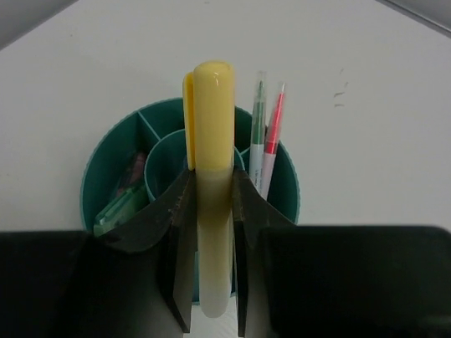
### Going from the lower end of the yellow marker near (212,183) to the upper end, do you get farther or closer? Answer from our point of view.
Closer

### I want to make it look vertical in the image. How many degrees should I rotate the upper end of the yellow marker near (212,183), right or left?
Turn it right by 3 degrees

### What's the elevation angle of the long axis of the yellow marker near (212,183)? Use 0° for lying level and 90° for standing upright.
51 degrees

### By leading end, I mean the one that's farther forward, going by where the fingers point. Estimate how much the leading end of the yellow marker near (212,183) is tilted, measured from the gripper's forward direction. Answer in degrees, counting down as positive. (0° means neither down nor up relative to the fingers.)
-61

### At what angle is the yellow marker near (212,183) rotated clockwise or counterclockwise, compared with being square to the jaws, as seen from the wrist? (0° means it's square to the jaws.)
Counterclockwise by 1 degree

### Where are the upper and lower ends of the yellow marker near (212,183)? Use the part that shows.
(206,61) and (219,317)

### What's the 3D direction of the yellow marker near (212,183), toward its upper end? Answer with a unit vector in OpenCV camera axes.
(-0.03, -0.90, -0.44)

